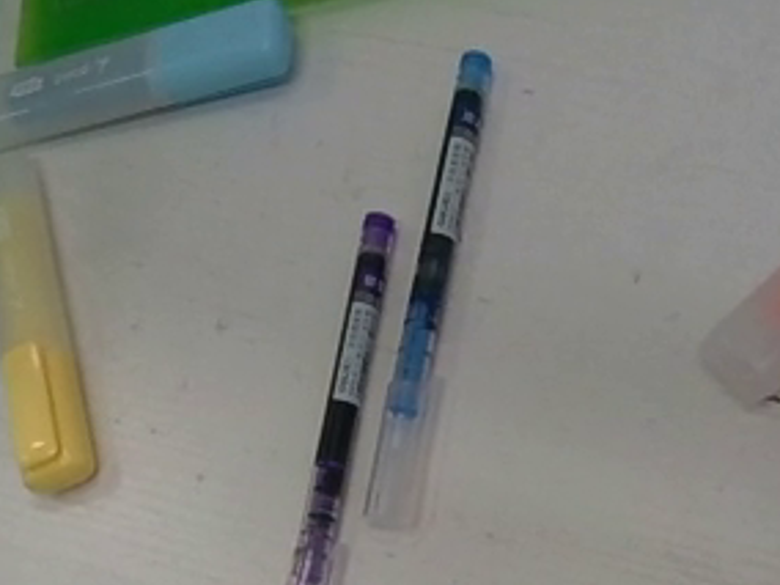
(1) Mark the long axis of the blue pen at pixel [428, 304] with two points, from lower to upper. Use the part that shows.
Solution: [383, 528] and [478, 52]
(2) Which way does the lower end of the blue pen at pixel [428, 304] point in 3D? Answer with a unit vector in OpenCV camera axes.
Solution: (-0.19, 0.91, -0.36)
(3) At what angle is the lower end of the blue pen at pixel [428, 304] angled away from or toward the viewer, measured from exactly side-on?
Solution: toward by 22 degrees
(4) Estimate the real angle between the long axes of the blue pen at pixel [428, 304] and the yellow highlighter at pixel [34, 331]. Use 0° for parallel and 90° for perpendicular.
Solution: 29 degrees
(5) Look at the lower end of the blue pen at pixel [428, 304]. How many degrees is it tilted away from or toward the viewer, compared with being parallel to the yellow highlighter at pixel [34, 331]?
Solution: away by 11 degrees
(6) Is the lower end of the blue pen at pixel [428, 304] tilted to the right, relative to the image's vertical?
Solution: no
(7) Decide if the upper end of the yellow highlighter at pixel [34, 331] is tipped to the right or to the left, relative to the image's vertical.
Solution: left
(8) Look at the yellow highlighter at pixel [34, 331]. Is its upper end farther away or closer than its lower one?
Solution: farther away
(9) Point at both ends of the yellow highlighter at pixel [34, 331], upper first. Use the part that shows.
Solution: [1, 155] and [64, 492]
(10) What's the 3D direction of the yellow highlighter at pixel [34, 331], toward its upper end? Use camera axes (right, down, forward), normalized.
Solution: (-0.25, -0.80, 0.55)
